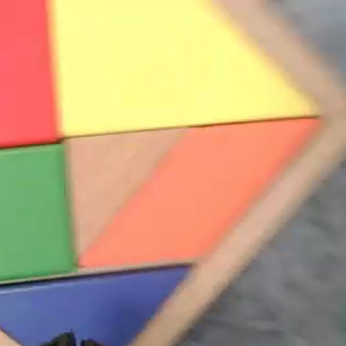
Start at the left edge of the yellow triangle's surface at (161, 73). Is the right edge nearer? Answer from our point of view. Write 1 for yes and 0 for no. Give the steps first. Normal (right, down, forward): (0.20, 0.02, -0.98)
Result: 0
